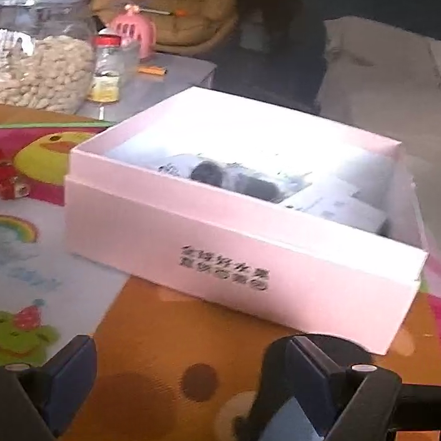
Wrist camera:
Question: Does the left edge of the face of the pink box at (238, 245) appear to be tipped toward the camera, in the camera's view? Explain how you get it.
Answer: Normal (right, down, forward): (-0.28, 0.38, -0.88)
Result: No.

